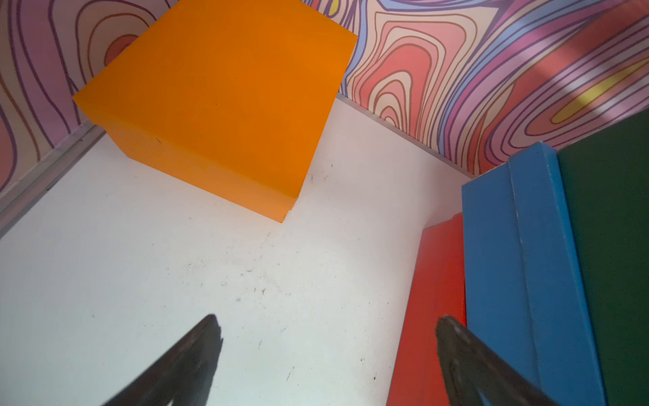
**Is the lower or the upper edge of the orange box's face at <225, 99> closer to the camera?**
lower

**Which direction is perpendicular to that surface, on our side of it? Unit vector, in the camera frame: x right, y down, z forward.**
(0.31, -0.34, -0.89)

